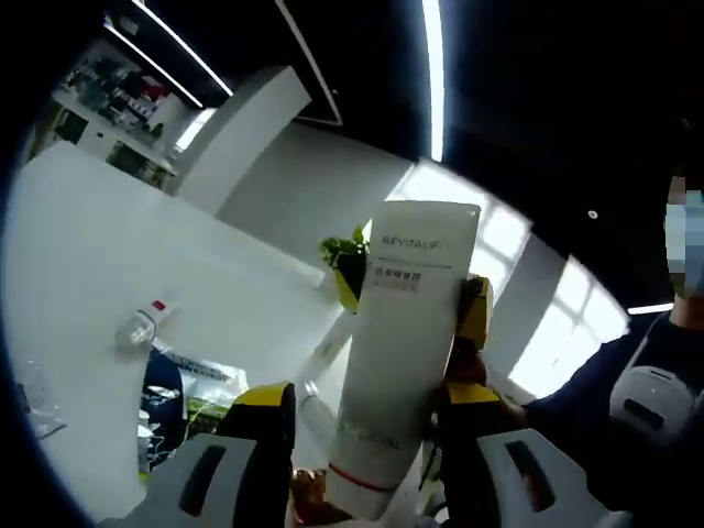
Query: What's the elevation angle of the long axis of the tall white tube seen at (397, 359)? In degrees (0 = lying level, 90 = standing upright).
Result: 67 degrees
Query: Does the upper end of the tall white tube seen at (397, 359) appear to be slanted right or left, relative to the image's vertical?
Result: right
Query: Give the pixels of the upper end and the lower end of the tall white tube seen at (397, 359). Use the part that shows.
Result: (427, 196) and (348, 514)
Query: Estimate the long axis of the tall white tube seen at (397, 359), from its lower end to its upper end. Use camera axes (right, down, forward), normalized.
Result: x=0.22, y=-0.97, z=0.14
